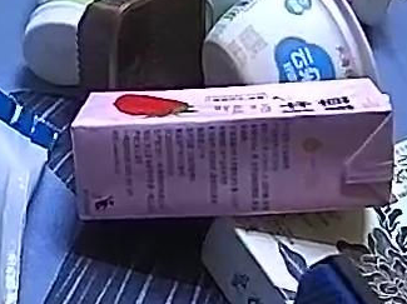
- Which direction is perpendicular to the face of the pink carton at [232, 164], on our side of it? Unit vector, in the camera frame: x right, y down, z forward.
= [0.01, 0.33, -0.94]
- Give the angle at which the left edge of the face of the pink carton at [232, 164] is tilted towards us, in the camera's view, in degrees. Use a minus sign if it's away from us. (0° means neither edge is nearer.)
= 3
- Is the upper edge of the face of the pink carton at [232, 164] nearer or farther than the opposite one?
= Nearer
